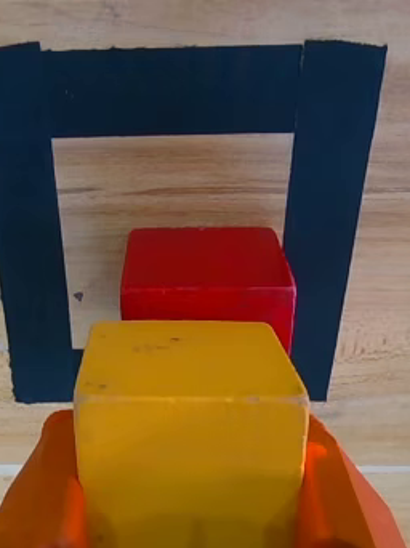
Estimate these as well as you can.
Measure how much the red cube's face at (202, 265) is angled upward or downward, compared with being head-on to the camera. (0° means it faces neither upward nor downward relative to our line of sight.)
up by 70 degrees

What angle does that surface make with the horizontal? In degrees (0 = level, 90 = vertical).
88 degrees

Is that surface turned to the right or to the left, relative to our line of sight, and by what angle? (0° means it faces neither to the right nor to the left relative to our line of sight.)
right by 1 degree

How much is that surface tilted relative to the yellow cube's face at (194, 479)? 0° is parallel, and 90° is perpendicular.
84 degrees

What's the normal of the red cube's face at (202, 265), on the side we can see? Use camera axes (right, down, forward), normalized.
x=0.01, y=-0.93, z=-0.36

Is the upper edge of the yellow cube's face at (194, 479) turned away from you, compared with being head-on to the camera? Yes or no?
no

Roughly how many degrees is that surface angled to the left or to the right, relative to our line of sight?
right by 3 degrees

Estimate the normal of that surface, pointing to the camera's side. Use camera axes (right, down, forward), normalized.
x=0.07, y=0.26, z=-0.96

